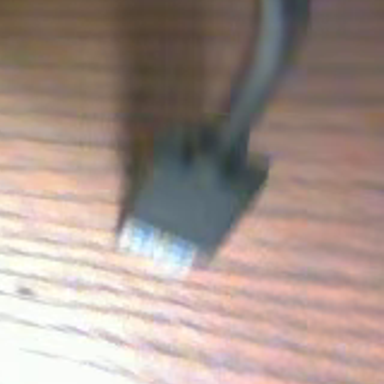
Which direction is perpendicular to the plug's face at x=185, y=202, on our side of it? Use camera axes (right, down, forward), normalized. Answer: x=0.15, y=0.18, z=-0.97
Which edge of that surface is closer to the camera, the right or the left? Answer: Left.
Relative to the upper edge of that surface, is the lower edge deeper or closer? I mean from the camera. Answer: Deeper.
